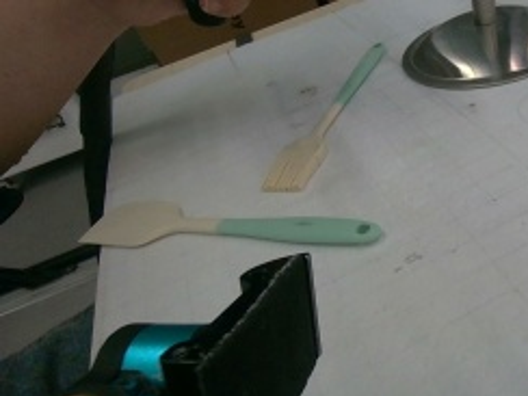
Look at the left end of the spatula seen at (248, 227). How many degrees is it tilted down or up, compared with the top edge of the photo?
3° up

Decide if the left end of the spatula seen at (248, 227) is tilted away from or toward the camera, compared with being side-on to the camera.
Away from the camera

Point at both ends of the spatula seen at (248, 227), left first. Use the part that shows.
(80, 217) and (381, 234)

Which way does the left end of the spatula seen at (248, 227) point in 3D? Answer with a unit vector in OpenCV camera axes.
x=-0.73, y=0.00, z=0.68

